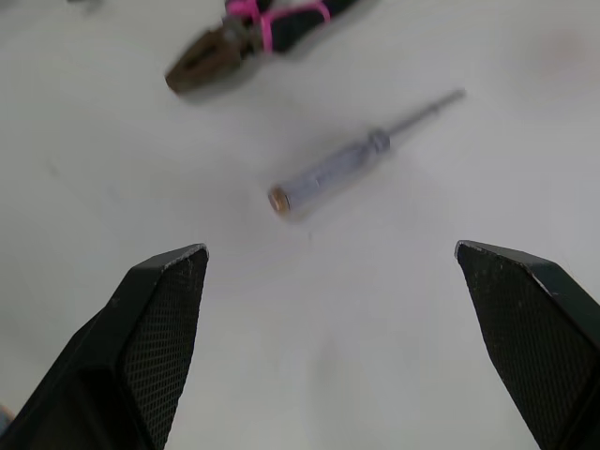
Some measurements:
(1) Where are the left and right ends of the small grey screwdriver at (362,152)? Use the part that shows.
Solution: (273,207) and (463,89)
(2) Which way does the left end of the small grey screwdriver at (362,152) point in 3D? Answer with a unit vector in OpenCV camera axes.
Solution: (-0.79, 0.52, -0.32)
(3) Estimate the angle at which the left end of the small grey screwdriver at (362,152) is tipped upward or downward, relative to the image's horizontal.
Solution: down by 32°
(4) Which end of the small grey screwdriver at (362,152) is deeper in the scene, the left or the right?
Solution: right
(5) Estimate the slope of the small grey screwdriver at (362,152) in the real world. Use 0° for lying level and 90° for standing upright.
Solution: 5°
